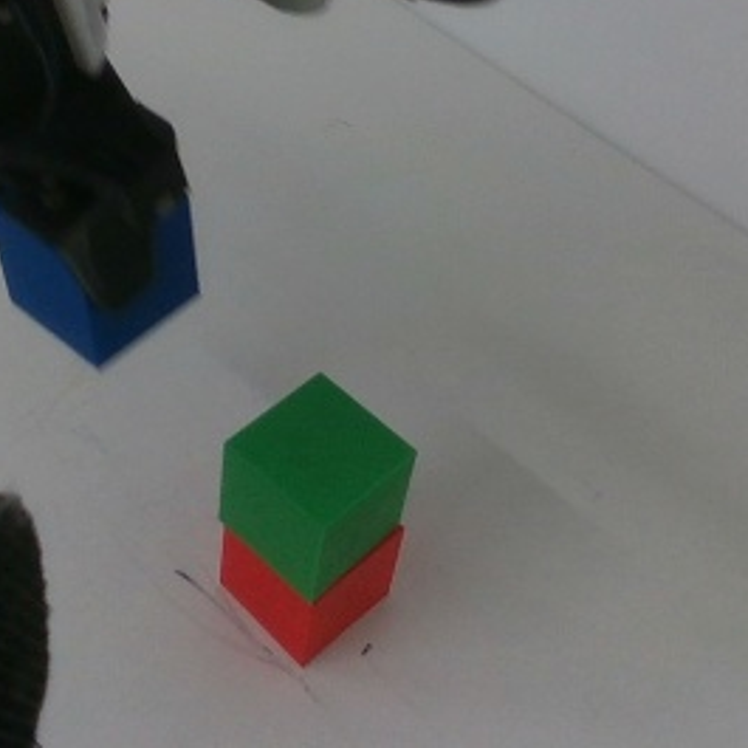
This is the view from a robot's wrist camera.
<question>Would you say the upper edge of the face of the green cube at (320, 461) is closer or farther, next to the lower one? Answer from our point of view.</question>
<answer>Farther</answer>
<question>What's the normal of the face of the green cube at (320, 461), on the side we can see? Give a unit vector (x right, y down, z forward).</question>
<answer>x=0.13, y=-0.57, z=-0.81</answer>
